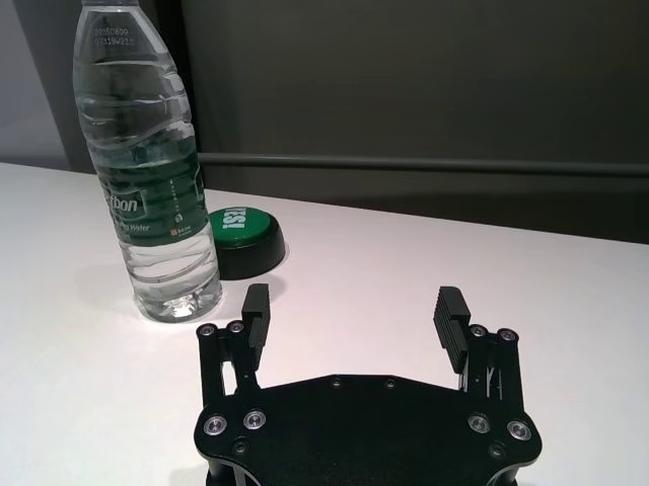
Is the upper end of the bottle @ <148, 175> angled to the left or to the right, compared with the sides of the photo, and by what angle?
13 degrees to the left.
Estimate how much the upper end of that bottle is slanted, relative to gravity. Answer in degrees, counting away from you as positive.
2
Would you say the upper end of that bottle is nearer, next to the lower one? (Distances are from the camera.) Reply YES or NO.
YES
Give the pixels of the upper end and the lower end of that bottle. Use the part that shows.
<108, 0> and <183, 321>
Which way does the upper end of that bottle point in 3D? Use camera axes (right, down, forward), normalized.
(-0.01, -0.88, -0.47)
